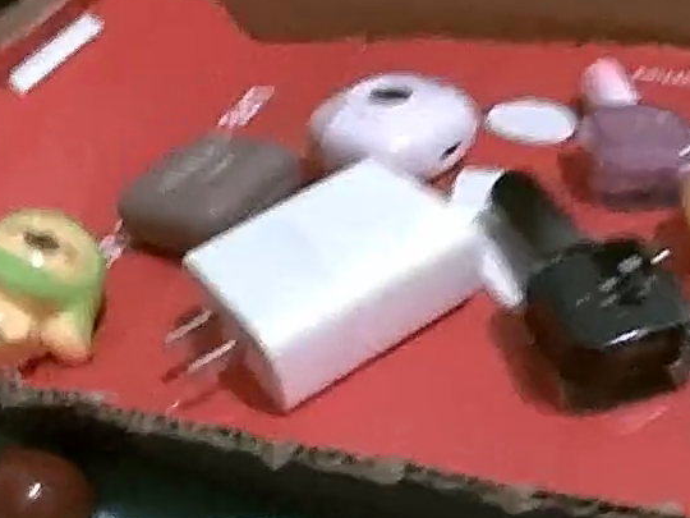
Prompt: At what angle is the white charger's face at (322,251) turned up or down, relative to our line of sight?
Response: 49 degrees up.

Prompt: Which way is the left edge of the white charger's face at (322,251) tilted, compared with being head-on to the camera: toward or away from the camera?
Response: Away from the camera.

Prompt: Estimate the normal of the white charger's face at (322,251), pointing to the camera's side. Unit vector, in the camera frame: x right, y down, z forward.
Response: x=-0.15, y=-0.74, z=-0.65

